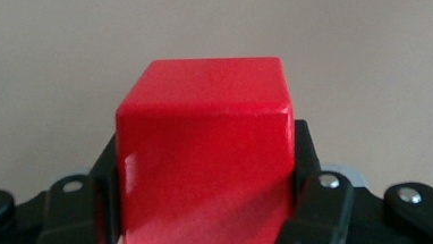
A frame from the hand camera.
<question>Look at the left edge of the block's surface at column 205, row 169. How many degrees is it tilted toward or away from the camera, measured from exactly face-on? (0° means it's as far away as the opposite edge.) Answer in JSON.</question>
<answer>{"direction": "away", "degrees": 7}</answer>
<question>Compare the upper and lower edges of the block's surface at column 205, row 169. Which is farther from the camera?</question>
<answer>lower</answer>
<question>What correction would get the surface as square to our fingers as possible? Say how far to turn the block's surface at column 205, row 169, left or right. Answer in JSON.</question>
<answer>{"turn": "right", "degrees": 2}</answer>
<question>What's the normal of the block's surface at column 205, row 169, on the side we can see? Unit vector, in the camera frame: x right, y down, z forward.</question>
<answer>x=-0.09, y=0.36, z=-0.93</answer>
